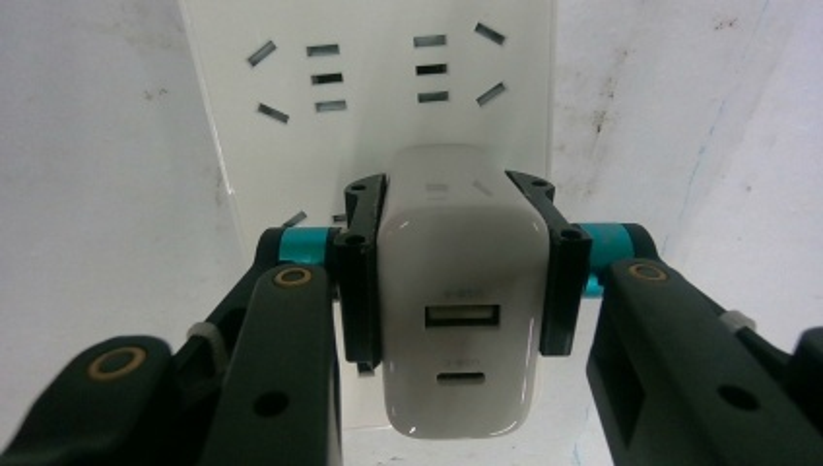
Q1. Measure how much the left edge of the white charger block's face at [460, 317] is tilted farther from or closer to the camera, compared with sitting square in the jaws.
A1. 0 degrees.

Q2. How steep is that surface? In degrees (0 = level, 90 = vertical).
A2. 3 degrees.

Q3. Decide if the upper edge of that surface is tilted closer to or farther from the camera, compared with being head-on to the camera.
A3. Closer.

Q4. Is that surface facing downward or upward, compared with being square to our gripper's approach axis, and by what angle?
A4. 2 degrees down.

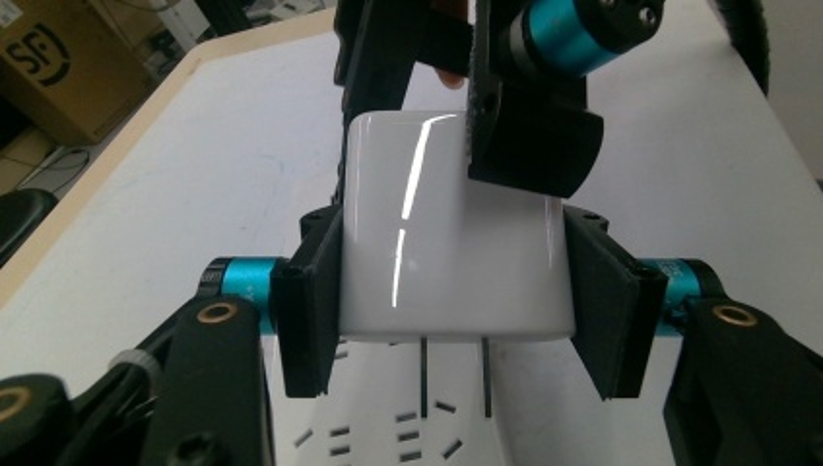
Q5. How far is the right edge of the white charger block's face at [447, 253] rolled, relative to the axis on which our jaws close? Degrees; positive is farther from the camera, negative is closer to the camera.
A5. -2

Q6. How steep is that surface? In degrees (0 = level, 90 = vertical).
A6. 30 degrees.

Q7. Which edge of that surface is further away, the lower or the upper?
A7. Upper.

